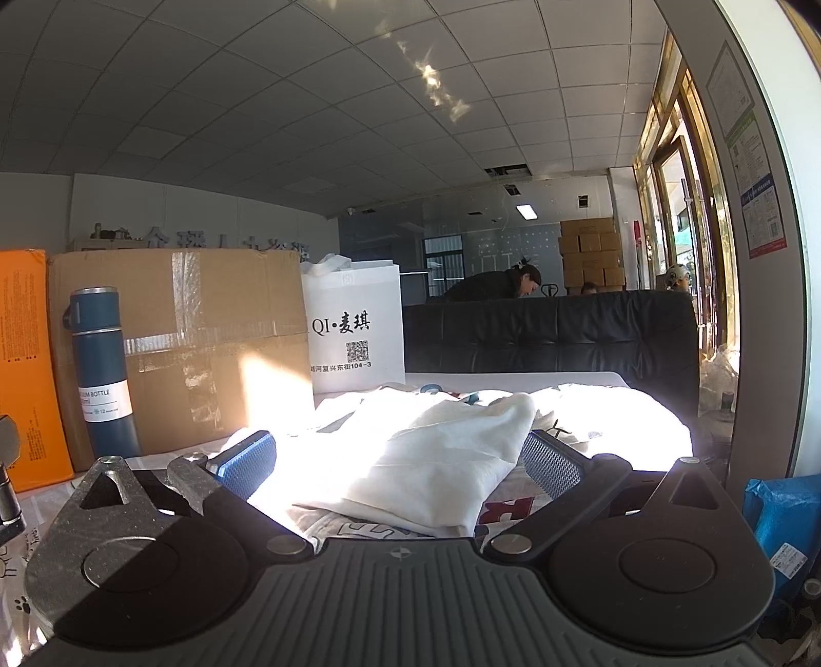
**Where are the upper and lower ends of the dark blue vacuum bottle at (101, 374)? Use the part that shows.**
(91, 287) and (120, 460)

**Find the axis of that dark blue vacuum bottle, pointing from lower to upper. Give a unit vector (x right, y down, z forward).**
[-0.09, -0.99, -0.10]

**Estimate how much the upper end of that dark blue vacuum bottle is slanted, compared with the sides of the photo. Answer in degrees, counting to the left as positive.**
10

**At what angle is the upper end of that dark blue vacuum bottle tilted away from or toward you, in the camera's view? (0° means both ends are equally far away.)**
6 degrees toward me

